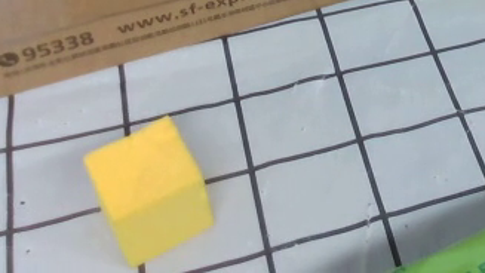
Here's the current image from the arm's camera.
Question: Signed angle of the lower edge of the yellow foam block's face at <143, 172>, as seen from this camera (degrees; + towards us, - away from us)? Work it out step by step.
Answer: Normal (right, down, forward): x=-0.12, y=-0.58, z=-0.81
Result: 34

